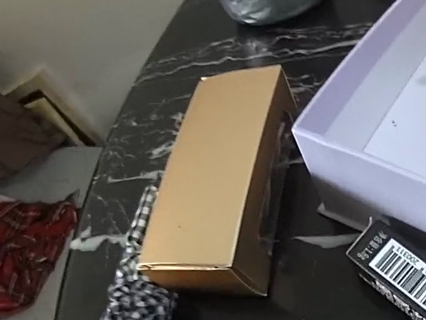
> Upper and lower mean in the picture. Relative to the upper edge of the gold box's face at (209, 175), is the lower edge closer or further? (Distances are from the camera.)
closer
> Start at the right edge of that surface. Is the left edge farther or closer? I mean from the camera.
farther
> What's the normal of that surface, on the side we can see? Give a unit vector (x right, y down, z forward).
x=-0.45, y=-0.56, z=-0.70
